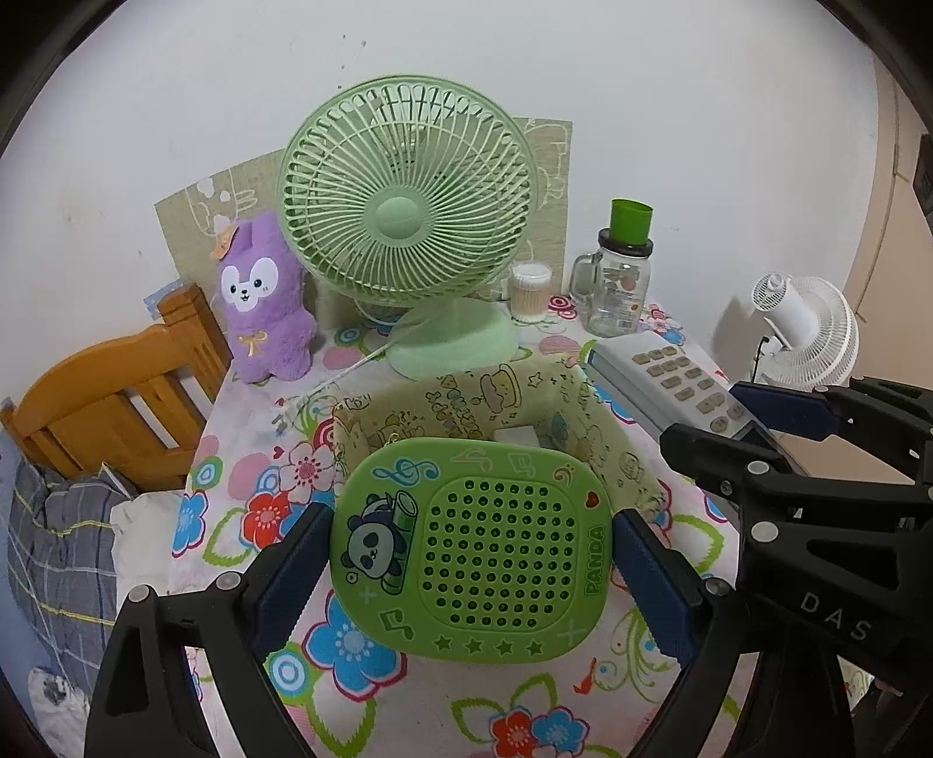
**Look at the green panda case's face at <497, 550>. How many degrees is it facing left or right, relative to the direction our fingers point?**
1 degree right

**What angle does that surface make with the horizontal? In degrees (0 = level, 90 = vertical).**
23 degrees

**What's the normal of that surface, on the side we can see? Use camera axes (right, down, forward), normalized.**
x=0.02, y=-0.42, z=-0.91

